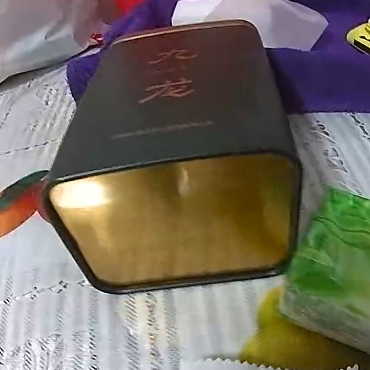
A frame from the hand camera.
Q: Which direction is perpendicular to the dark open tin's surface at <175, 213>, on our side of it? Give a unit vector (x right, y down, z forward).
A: (-0.01, 0.67, -0.74)
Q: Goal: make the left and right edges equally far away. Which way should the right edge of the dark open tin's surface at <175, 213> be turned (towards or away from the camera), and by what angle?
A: turn it 2 degrees away from the camera
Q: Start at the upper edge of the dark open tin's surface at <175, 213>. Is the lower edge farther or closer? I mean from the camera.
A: farther
